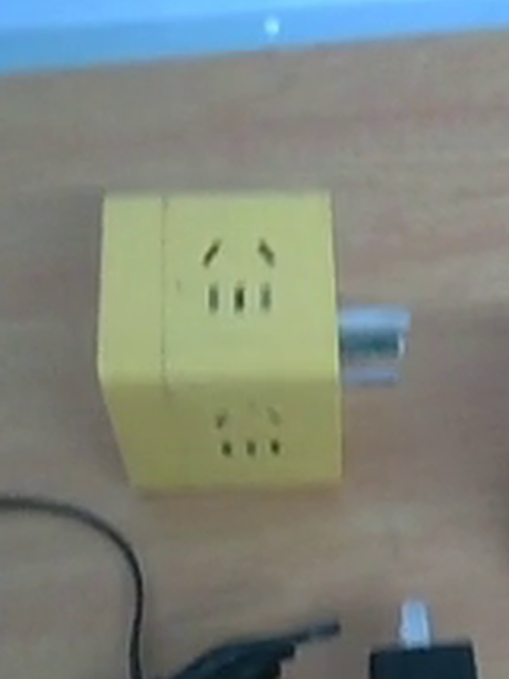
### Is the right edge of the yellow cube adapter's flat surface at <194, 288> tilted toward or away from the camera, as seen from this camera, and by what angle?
Toward by 7 degrees.

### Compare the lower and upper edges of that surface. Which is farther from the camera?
Upper.

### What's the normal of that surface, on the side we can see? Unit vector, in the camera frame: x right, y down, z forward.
x=-0.06, y=-0.57, z=-0.82

